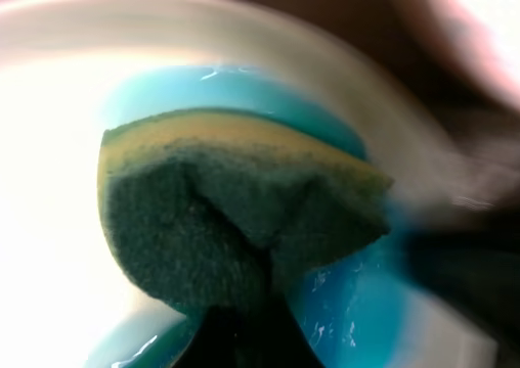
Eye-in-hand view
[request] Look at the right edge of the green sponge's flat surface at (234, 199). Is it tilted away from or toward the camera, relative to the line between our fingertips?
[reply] Away from the camera
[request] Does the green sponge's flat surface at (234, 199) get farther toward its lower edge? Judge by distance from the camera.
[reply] Yes
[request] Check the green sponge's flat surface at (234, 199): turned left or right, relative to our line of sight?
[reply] Right
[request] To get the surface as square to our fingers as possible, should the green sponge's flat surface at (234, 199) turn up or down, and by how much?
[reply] Turn it down by 19°
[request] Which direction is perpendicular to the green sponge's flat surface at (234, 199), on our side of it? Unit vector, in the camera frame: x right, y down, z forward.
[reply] x=0.25, y=0.11, z=-0.96
